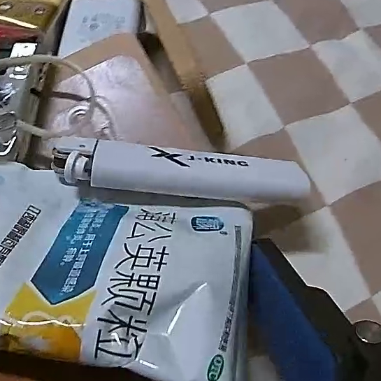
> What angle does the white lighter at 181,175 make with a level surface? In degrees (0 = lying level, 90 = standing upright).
12 degrees
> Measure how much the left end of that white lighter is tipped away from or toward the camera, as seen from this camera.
toward by 15 degrees
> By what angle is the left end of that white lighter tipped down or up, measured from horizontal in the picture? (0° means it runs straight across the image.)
up by 6 degrees
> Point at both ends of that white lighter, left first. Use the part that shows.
50,161 and 311,188
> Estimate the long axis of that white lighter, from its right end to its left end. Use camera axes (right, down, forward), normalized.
x=-0.96, y=-0.10, z=-0.25
